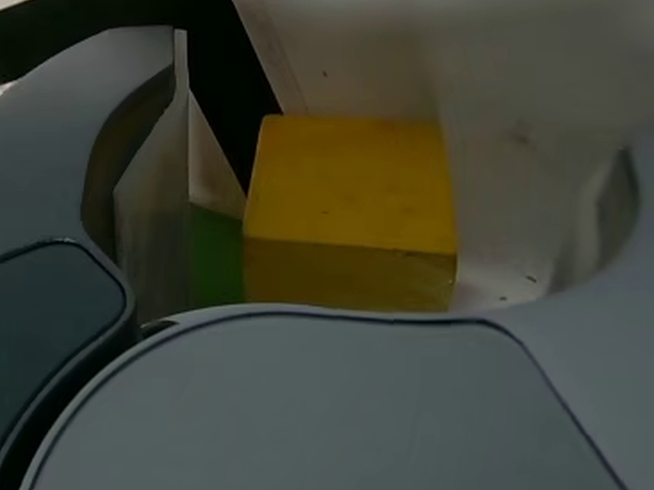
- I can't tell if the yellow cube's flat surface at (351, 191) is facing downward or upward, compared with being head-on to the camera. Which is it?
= Upward.
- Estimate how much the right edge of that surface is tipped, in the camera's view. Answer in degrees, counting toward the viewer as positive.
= -6
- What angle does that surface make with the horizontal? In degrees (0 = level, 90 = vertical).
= 89 degrees.
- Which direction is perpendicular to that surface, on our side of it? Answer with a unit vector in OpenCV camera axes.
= (0.06, -0.66, -0.75)
